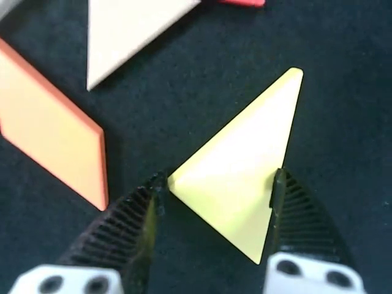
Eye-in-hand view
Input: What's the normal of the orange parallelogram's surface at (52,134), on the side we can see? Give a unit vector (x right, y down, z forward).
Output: (0.02, 0.46, -0.89)
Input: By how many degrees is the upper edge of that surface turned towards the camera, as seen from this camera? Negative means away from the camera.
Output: 27
